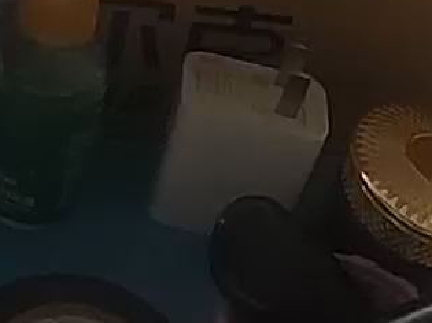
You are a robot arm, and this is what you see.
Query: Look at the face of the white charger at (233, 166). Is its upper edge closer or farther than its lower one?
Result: Closer.
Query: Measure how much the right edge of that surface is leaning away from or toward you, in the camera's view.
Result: Toward by 1 degree.
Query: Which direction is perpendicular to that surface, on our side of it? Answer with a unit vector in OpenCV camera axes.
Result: (-0.02, 0.66, -0.75)
